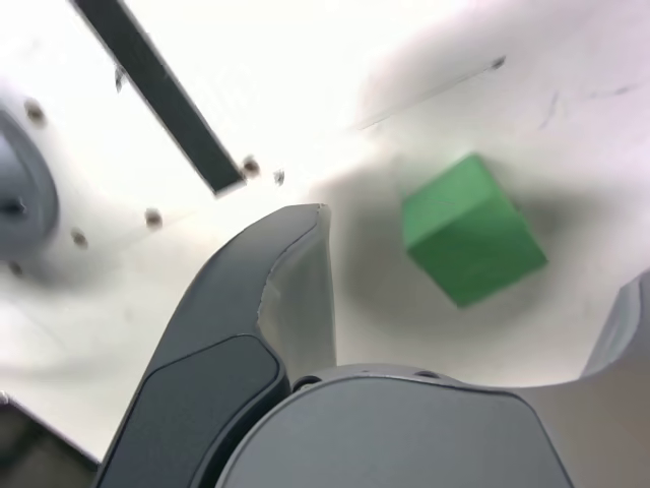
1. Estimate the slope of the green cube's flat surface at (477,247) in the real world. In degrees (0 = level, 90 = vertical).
4 degrees
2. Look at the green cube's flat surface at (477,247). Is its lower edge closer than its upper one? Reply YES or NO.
NO
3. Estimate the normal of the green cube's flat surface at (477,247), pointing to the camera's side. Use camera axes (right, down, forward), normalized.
(-0.15, 0.51, -0.85)
